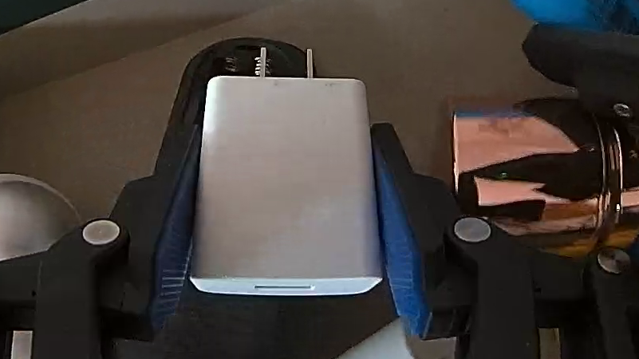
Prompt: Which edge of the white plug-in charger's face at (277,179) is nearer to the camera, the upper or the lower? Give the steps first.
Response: Normal (right, down, forward): (0.05, -0.37, -0.93)
Result: lower

